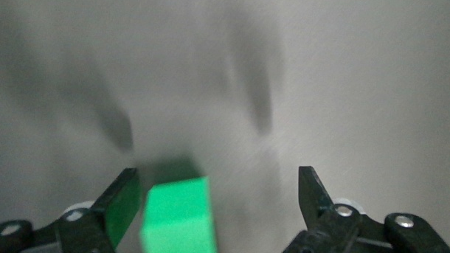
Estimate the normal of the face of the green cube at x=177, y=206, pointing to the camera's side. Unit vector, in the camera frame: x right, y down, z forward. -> x=-0.08, y=-0.92, z=-0.37
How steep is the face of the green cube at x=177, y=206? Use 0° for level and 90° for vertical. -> 88 degrees
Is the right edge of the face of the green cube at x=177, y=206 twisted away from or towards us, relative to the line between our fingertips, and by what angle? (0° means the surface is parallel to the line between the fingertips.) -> 3 degrees towards us
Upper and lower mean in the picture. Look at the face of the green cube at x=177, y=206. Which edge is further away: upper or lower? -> The upper edge
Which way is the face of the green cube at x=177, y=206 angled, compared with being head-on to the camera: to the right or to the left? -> To the left
